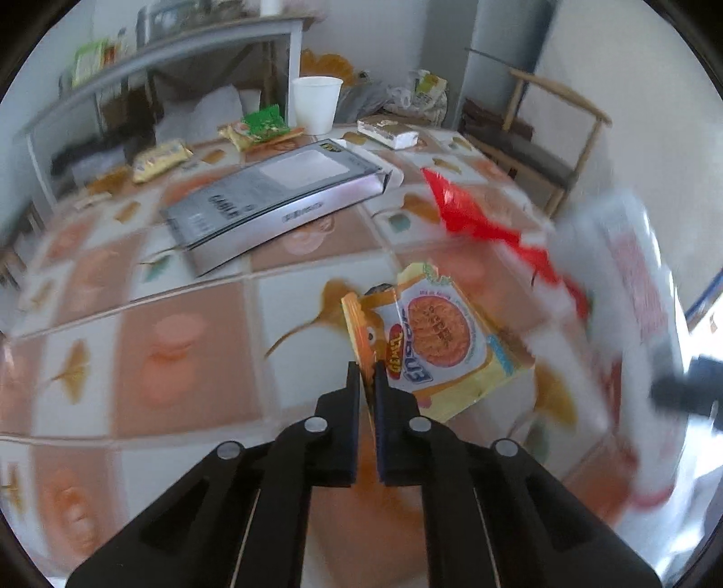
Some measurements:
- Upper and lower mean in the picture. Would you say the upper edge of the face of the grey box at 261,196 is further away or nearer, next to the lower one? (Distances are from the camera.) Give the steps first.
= Normal (right, down, forward): [0.14, -0.63, -0.77]
Result: further away
